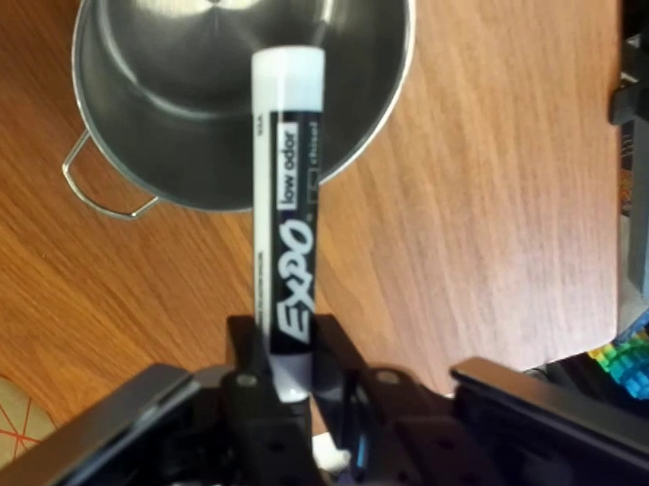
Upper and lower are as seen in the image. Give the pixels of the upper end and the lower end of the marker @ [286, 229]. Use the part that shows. [287, 46] and [285, 402]
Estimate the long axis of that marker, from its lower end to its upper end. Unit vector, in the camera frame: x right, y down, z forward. x=0.01, y=-0.99, z=-0.16
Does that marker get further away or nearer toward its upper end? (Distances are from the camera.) Nearer.
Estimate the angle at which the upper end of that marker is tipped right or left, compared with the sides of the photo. 0°.
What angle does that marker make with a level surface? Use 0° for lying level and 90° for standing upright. 29°.
